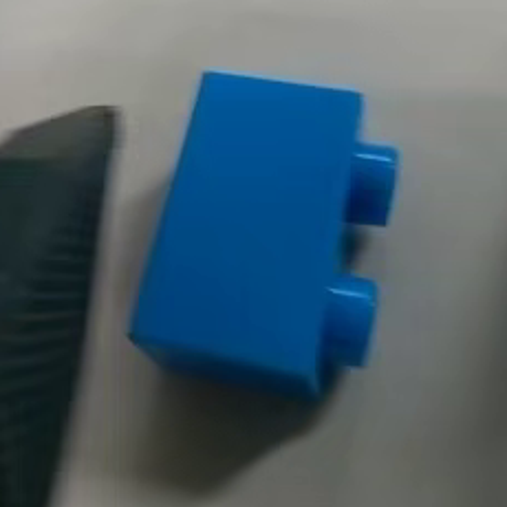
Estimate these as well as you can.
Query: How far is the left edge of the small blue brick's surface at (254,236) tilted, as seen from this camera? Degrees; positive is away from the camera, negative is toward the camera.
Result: 8
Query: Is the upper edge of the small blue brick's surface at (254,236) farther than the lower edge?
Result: yep
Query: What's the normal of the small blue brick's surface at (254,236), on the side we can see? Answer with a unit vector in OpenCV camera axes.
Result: (-0.13, -0.33, -0.93)
